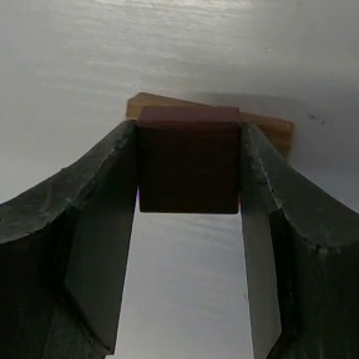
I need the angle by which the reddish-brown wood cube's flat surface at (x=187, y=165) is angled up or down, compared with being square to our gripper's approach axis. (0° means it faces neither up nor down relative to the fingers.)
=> up by 37 deg
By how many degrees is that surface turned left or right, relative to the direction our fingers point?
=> right by 1 deg
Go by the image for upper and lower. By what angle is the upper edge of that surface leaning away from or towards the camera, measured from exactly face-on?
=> towards the camera by 23 deg
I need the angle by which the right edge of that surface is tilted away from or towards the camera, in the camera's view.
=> towards the camera by 2 deg
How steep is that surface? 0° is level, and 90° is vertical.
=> 10 deg
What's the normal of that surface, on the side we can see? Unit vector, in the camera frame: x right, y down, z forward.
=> [-0.05, 0.42, -0.91]
